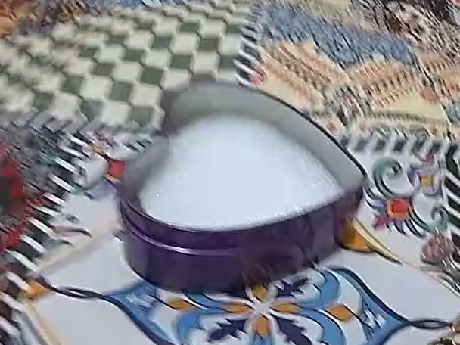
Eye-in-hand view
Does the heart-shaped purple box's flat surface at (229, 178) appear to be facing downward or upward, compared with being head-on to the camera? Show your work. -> Normal (right, down, forward): (0.06, -0.76, -0.65)
Result: upward
